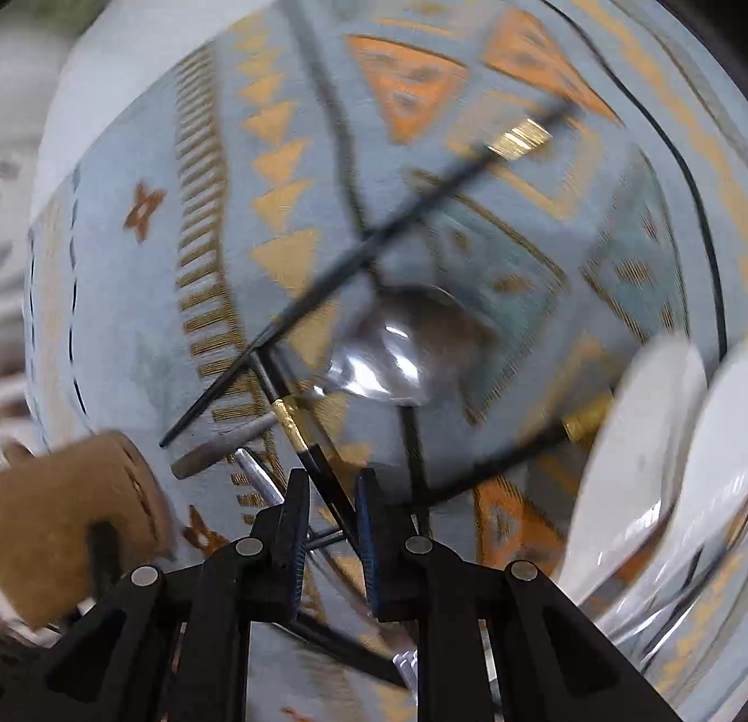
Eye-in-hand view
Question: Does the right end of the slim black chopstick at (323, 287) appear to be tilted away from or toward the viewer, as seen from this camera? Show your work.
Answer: Ends: right (500, 149); left (161, 446)
Axis, left to right (right, down, forward): (0.77, -0.57, -0.29)
Result: Toward the viewer.

